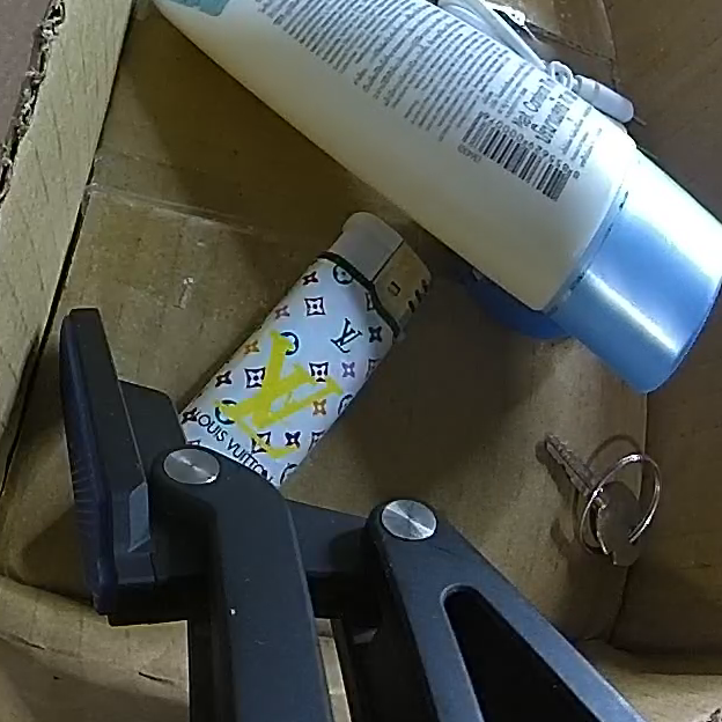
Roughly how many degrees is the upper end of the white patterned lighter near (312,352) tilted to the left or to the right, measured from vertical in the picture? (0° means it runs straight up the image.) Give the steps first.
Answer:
Ends: upper (401,233); lower (214,464)
Result: to the right by 39 degrees
